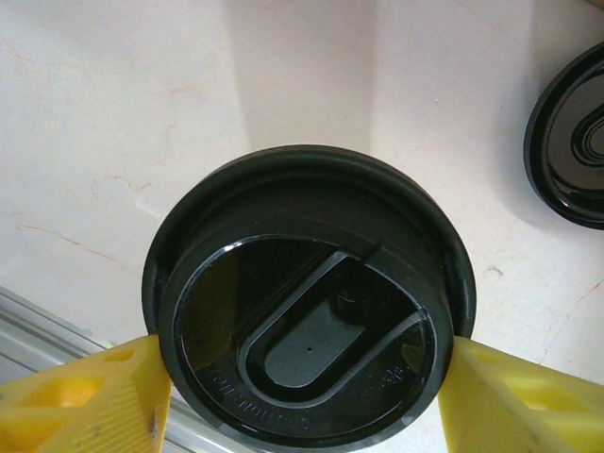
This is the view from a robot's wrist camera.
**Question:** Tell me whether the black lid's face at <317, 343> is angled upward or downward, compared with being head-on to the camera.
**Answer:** Downward.

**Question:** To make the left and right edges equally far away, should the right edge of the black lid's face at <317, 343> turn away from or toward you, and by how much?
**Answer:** 0 degrees.

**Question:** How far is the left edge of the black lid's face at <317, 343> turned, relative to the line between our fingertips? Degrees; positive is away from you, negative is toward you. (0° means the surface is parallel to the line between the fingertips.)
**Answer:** 2

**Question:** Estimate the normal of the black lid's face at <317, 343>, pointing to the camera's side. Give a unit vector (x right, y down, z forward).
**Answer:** x=-0.03, y=0.29, z=-0.96

